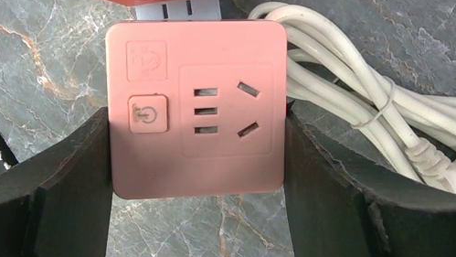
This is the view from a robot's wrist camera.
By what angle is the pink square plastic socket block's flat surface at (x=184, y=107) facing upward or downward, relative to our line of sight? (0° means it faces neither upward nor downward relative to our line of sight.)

12° down

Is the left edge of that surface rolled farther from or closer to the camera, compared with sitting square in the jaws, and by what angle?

6° closer

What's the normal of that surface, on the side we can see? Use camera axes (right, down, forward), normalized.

x=0.16, y=0.25, z=-0.95

